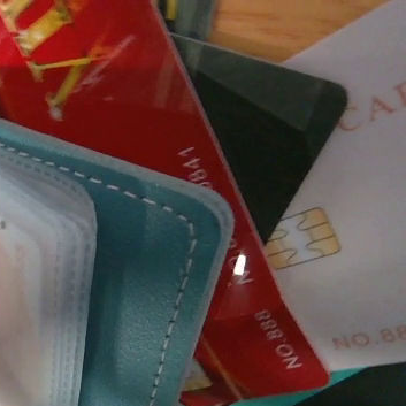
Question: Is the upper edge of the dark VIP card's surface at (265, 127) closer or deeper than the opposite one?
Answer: closer

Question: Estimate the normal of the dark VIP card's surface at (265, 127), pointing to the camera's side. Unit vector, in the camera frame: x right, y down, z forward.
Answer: x=-0.17, y=0.32, z=-0.93

